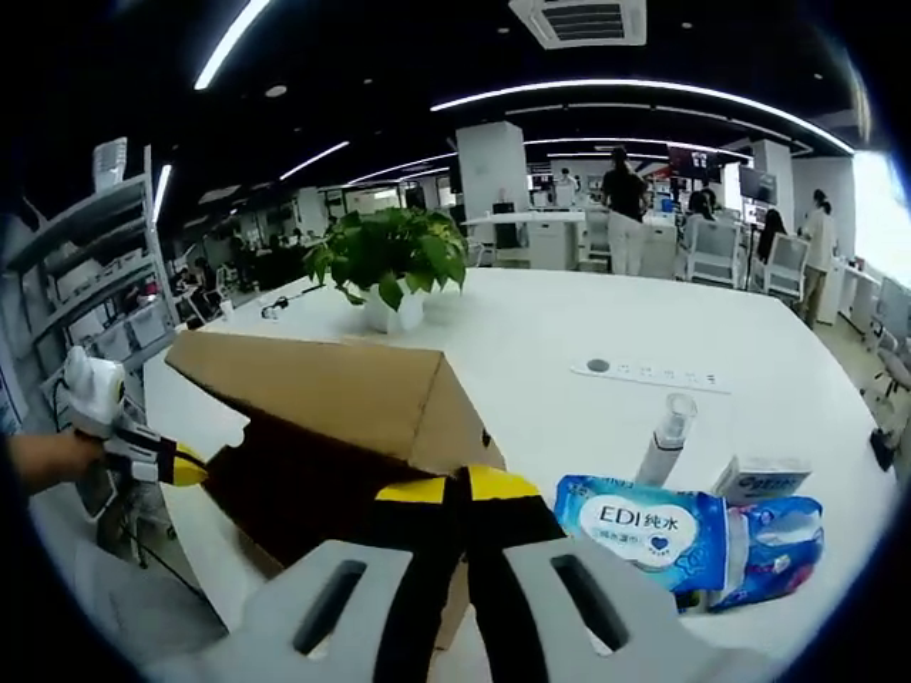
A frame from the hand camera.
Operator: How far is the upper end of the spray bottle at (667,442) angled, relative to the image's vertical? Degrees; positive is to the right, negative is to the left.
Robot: 26
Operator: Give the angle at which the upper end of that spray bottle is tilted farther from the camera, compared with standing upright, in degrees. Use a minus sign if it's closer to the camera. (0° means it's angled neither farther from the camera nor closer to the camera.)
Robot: 9
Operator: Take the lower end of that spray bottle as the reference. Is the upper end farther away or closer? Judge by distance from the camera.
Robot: Closer.
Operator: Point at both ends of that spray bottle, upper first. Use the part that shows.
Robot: (687,396) and (644,486)
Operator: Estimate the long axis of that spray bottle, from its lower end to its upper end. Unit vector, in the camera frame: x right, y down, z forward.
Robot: [0.00, -0.92, -0.39]
